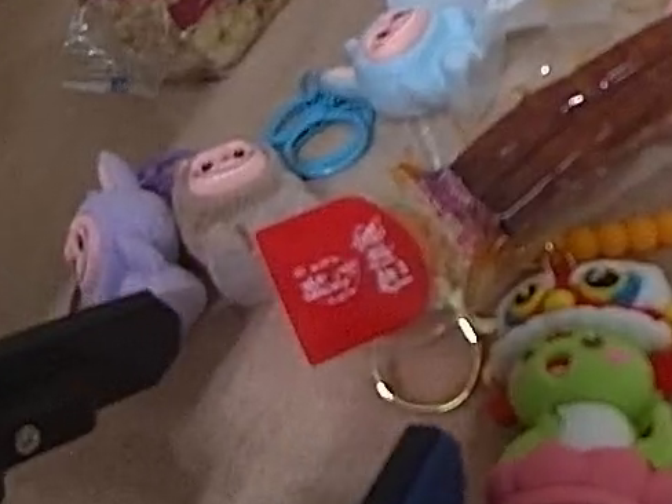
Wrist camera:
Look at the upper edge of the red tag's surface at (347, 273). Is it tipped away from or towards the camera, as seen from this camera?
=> away
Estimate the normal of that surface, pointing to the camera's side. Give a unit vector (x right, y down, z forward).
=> x=-0.23, y=-0.67, z=-0.71
